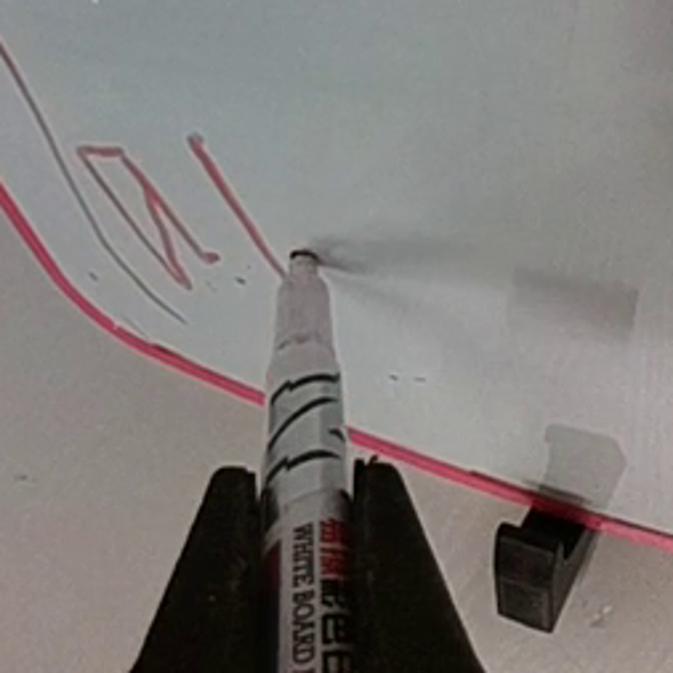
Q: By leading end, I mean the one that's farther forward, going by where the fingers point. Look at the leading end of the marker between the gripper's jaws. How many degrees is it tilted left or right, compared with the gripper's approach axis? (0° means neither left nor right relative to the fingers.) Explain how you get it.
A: Ends: upper (303, 251); lower (309, 672)
Axis, lower to upper (right, down, forward): x=-0.04, y=-0.53, z=0.85
Fingers: x=-0.02, y=-0.71, z=0.70
Result: left by 1 degree
